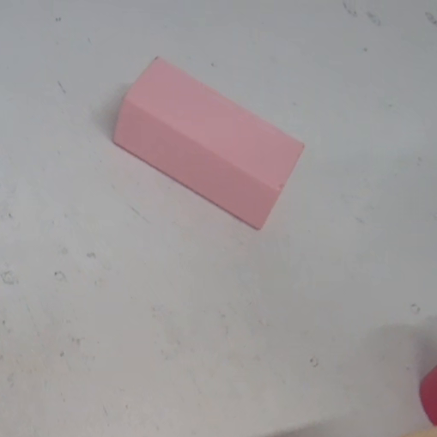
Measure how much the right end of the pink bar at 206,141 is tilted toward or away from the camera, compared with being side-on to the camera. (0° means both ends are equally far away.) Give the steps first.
Ends: right 283,189; left 127,92
Axis, left to right (right, down, forward): x=0.87, y=0.49, z=-0.07
Result: 8 deg toward
